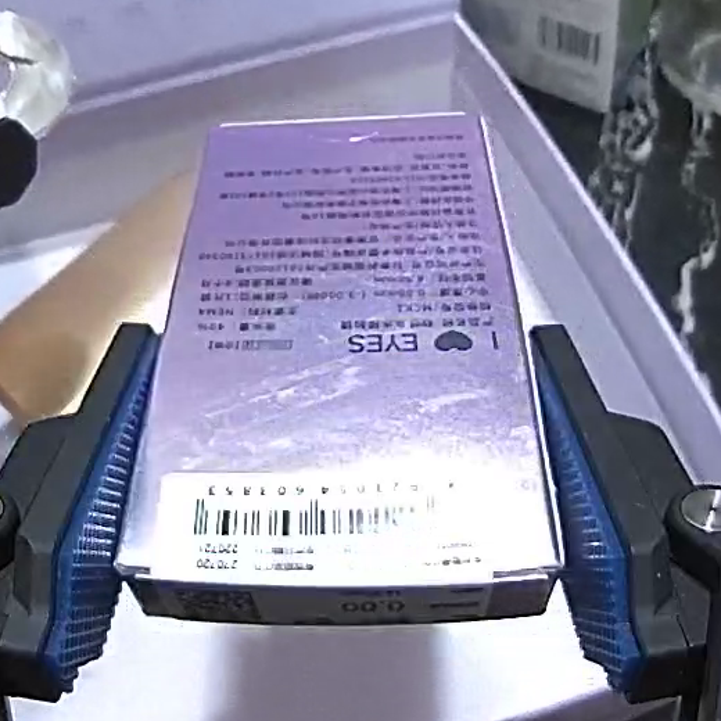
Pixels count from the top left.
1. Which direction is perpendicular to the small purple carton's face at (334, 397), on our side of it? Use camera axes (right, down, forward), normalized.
x=-0.04, y=-0.64, z=-0.77
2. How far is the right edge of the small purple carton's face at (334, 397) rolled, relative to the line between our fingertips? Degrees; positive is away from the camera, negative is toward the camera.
-3
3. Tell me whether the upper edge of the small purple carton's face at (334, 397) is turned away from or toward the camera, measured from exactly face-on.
away from the camera
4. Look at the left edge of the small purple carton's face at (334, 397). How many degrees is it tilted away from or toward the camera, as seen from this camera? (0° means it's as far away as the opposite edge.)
away from the camera by 4 degrees
